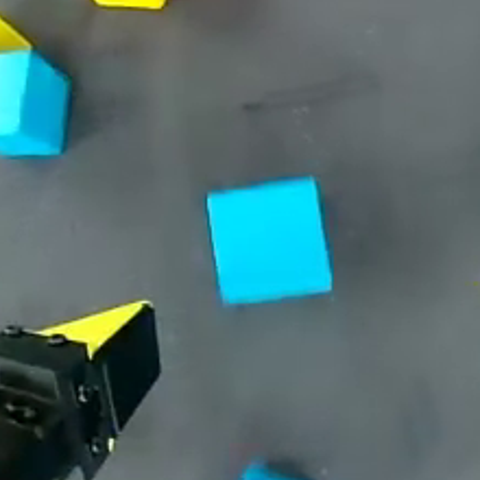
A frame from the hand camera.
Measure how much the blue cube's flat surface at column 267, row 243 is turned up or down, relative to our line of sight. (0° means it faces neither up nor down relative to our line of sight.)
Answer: 1 deg down.
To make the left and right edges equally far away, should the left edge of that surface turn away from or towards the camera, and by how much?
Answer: Turn it 7 deg towards the camera.
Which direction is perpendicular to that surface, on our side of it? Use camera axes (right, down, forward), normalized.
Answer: [-0.18, 0.01, -0.98]
